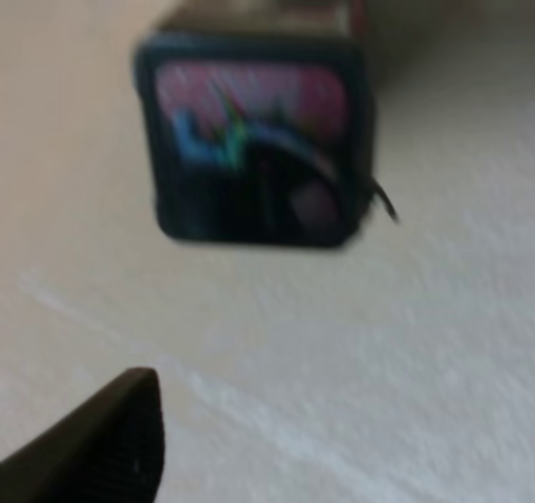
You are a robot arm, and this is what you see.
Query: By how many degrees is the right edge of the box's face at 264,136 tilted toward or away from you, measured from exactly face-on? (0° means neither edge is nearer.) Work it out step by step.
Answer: Normal (right, down, forward): [-0.12, 0.53, -0.84]
Result: toward me by 8 degrees
